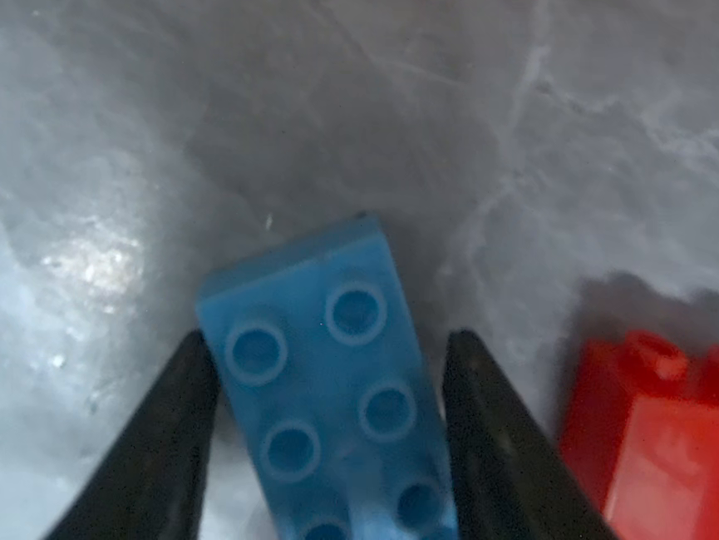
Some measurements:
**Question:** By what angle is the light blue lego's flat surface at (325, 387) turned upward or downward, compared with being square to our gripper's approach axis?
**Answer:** upward by 26 deg

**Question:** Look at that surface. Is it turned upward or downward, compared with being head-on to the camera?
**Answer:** downward

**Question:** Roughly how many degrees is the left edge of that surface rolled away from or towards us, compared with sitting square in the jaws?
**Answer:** towards us by 5 deg

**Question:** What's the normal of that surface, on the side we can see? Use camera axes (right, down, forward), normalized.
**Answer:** x=0.11, y=0.37, z=-0.92

